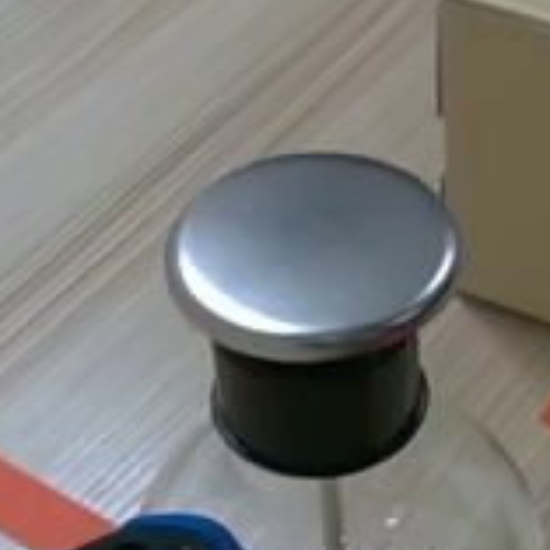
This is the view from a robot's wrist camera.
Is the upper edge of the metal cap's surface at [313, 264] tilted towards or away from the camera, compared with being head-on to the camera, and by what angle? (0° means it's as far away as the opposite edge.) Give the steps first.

Normal (right, down, forward): [-0.08, -0.73, -0.68]
Result: away by 48 degrees

